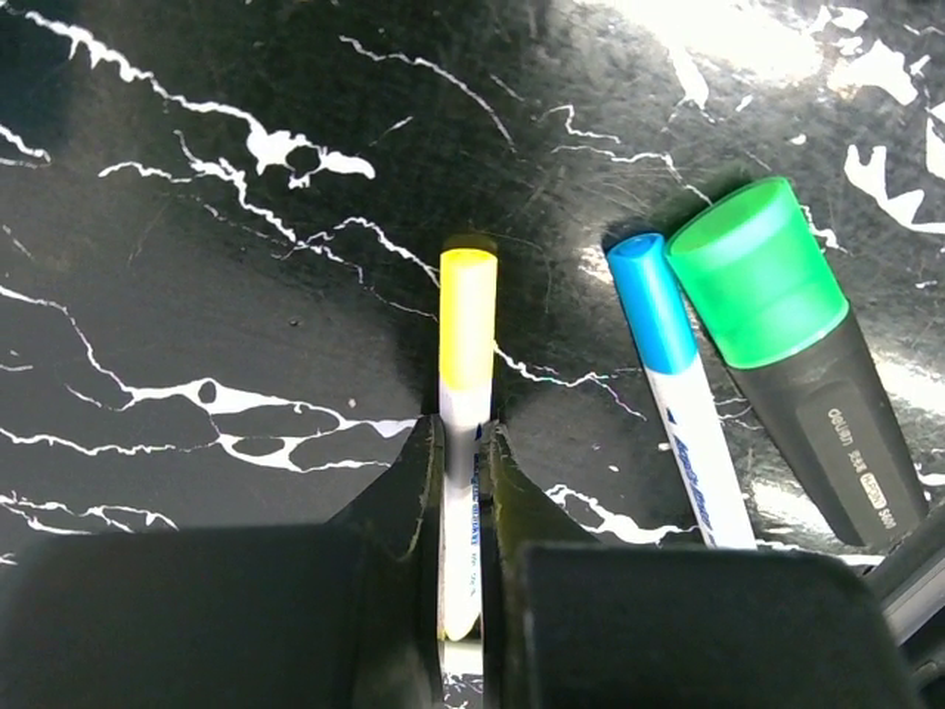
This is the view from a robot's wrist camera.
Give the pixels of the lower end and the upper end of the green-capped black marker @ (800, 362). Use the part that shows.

(892, 544) and (719, 201)

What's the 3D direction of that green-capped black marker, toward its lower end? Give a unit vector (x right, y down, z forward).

[0.59, 0.70, 0.40]

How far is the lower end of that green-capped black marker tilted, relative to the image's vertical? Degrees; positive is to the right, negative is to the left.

27

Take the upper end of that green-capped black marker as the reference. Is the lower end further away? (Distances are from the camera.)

yes

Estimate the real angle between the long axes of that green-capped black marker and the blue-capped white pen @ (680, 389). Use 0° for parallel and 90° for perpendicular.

11 degrees

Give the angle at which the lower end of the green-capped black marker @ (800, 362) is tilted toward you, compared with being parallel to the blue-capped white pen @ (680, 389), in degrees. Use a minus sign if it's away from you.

-4

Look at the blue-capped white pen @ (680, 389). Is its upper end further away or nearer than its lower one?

nearer

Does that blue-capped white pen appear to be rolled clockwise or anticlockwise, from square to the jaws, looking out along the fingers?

anticlockwise

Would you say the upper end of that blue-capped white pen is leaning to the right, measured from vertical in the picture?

no

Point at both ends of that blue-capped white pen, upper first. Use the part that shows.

(629, 238) and (733, 551)

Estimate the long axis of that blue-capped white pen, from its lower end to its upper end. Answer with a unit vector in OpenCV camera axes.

[-0.42, -0.80, -0.43]

